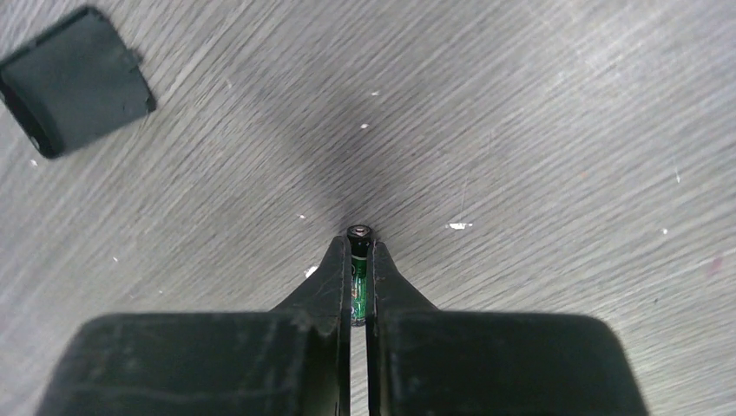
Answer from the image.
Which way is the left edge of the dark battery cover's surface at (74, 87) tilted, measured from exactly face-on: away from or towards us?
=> Away from us.
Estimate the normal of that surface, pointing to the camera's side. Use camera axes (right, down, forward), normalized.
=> x=-0.15, y=0.39, z=-0.91
